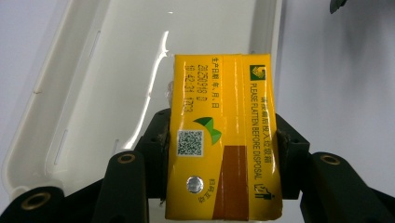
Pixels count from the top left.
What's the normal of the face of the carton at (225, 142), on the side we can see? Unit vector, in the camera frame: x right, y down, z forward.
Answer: [-0.03, -0.29, -0.96]
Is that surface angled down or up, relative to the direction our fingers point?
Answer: Up.
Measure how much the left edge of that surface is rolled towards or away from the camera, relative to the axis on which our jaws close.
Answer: 2° away.
